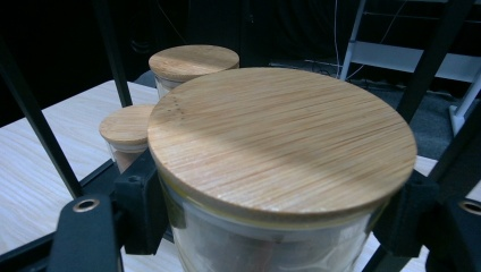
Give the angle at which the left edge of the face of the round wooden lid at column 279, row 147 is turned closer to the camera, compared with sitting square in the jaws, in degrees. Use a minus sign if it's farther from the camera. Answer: 1
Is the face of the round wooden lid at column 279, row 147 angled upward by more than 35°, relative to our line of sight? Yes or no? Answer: Yes
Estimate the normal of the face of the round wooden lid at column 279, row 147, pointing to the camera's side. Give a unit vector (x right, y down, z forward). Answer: x=0.03, y=-0.79, z=-0.62
